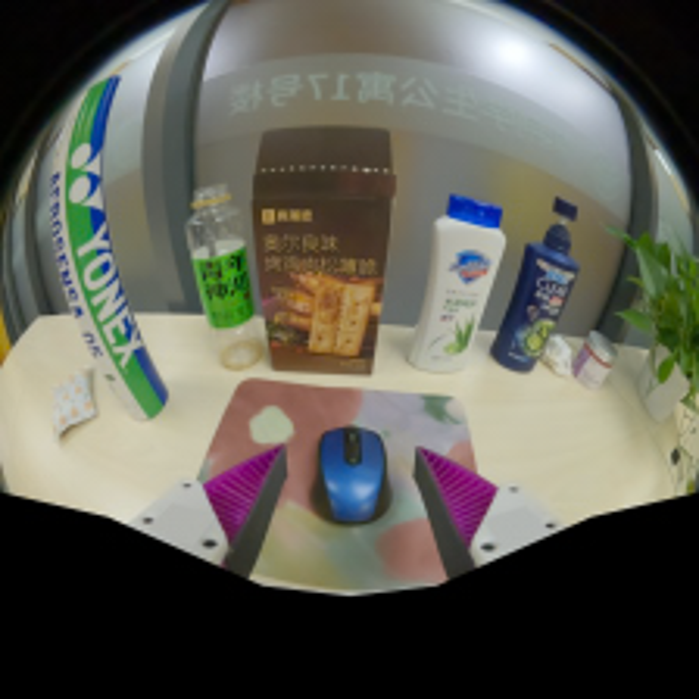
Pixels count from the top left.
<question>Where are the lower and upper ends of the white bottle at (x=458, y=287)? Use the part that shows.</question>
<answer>(x=432, y=373) and (x=478, y=201)</answer>
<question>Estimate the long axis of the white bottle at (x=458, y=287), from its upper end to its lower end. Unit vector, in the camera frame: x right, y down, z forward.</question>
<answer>[-0.07, 0.79, 0.61]</answer>
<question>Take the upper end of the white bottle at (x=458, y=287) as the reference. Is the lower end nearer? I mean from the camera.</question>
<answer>no</answer>
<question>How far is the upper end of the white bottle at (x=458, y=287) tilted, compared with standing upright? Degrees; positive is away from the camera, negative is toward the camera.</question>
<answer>2</answer>
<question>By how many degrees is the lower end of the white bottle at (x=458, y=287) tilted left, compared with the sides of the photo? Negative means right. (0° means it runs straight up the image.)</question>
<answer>15</answer>
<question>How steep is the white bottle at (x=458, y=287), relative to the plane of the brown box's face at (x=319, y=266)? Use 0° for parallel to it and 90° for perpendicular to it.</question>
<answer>2 degrees</answer>
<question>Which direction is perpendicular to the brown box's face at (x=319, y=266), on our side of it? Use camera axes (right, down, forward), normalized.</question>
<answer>[-0.03, 0.64, -0.77]</answer>
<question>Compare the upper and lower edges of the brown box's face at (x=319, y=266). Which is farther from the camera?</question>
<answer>lower</answer>
